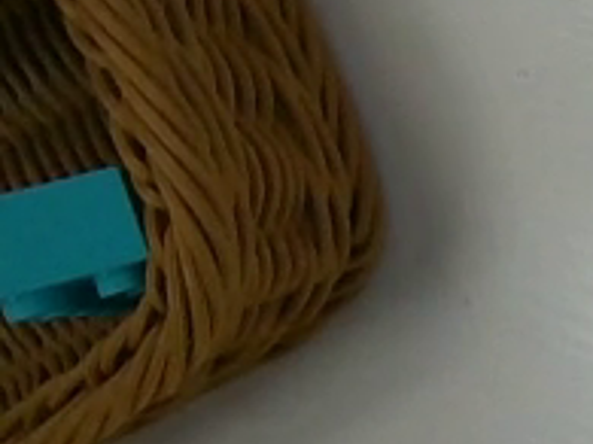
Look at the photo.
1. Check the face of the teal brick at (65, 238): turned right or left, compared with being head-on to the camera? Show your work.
Normal (right, down, forward): x=-0.19, y=-0.07, z=-0.98
Result: left
